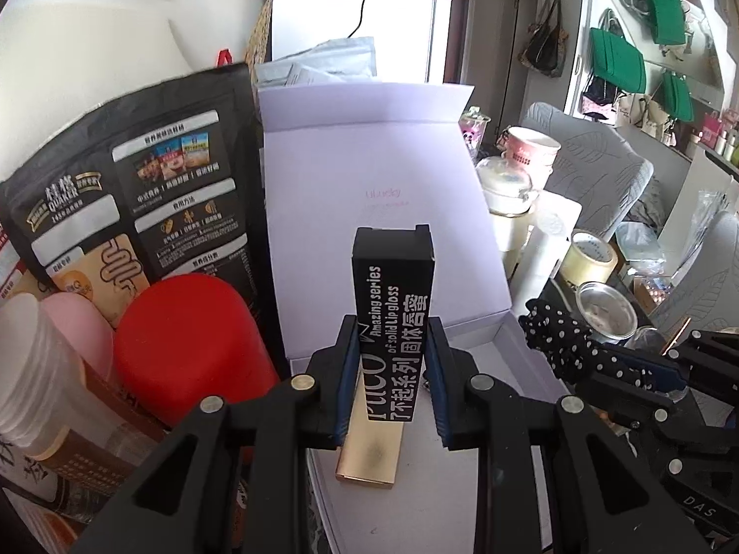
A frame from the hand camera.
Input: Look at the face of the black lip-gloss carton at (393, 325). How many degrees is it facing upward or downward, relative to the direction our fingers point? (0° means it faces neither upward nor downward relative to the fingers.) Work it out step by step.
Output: Normal (right, down, forward): [-0.10, 0.61, -0.78]
Fingers: [0.05, -0.36, 0.93]
Result: 17 deg down
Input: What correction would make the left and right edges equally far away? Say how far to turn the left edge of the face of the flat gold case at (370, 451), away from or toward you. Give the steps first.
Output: Normal (right, down, forward): [0.03, -0.72, -0.69]
Result: turn it 2 deg away from me
